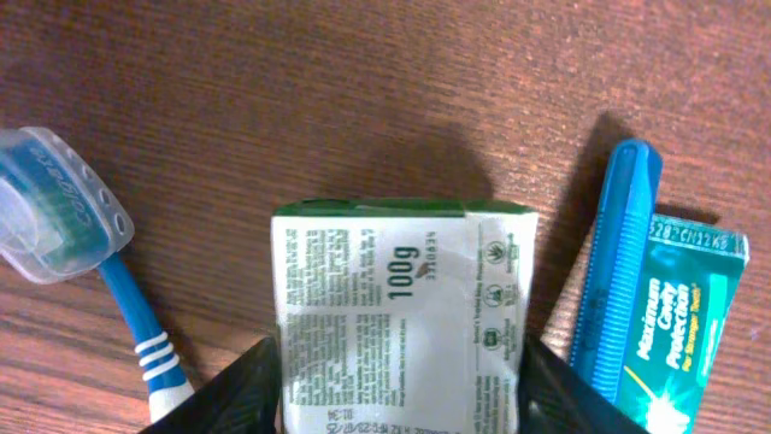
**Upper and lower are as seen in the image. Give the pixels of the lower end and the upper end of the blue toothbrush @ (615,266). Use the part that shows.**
(589,394) and (640,139)

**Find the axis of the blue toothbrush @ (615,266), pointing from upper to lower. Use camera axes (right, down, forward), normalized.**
(-0.21, 0.98, -0.03)

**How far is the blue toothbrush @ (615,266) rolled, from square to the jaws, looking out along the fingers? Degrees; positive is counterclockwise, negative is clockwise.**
-13

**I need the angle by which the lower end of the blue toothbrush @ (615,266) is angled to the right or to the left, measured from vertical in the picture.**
11 degrees left.

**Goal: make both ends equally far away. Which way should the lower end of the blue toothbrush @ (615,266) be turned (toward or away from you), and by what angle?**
Turn it 2 degrees away from me.

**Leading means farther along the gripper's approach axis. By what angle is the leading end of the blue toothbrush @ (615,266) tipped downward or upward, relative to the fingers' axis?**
64 degrees up.

